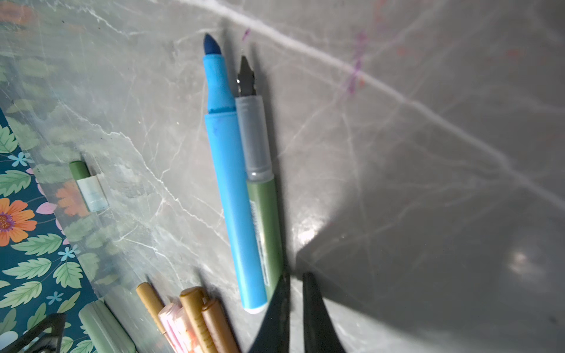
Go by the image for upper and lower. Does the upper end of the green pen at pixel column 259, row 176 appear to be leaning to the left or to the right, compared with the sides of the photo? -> to the left
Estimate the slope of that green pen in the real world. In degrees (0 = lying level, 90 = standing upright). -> 1°
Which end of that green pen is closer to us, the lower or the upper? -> the upper end
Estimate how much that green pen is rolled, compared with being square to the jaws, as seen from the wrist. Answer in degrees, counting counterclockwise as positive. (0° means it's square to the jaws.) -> 6
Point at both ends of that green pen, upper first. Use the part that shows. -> column 242, row 56 and column 277, row 297
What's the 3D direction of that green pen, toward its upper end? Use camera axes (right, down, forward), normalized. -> (-0.12, -0.95, -0.29)
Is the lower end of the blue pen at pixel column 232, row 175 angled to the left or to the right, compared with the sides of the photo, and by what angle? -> to the right by 9°
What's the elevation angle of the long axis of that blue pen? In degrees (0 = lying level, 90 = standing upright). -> 2°
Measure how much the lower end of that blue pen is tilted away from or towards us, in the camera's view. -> away from us by 20°
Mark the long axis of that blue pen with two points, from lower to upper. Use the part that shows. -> column 256, row 313 and column 209, row 33
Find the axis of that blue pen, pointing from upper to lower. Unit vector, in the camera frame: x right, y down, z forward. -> (0.11, 0.96, 0.27)
